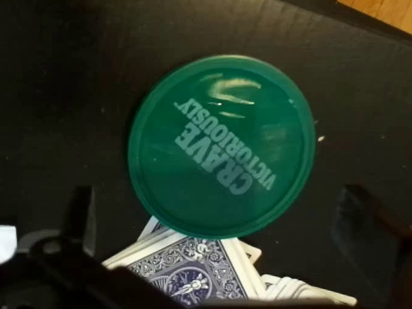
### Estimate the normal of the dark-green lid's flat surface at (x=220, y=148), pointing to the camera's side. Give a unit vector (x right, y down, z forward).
x=0.26, y=0.30, z=-0.92

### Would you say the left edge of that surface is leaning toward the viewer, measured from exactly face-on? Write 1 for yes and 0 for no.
1

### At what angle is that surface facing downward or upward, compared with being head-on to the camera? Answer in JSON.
{"direction": "down", "degrees": 18}

